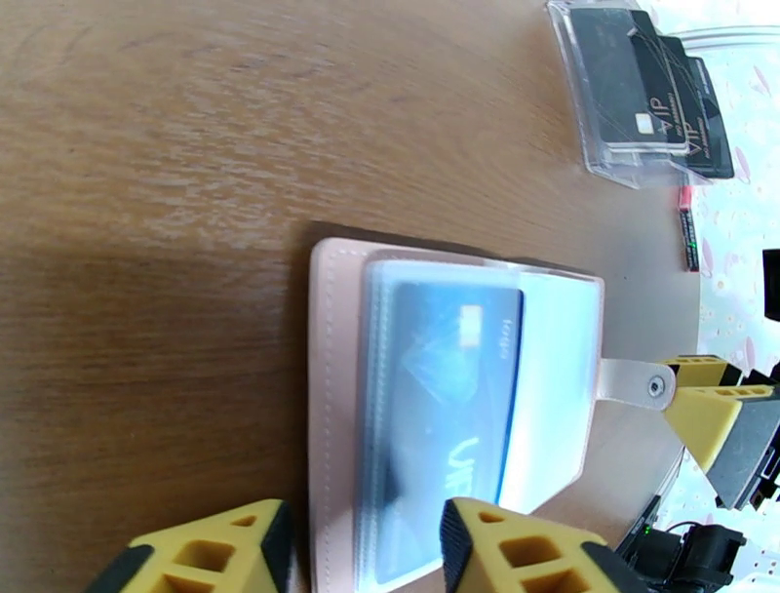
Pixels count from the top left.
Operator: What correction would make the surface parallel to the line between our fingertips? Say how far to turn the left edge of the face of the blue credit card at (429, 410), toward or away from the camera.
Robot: turn it 35 deg away from the camera
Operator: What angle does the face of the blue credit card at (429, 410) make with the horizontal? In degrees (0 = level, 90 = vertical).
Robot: 1 deg
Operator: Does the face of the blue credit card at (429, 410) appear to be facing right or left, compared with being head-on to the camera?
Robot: right
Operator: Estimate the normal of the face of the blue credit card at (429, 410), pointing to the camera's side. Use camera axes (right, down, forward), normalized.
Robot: [0.61, 0.03, -0.79]
